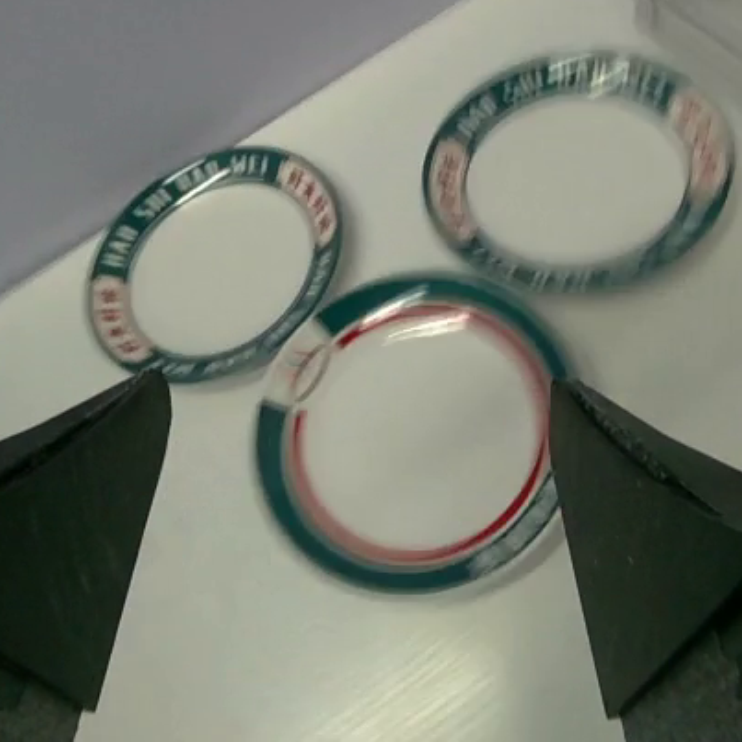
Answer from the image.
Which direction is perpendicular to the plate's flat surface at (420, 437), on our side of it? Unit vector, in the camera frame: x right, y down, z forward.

x=-0.27, y=-0.39, z=-0.88

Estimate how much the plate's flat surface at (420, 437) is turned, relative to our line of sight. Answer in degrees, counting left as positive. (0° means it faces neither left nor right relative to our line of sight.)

13

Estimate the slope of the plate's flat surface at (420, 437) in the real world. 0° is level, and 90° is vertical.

0 degrees

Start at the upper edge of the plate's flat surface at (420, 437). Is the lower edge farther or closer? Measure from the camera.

closer

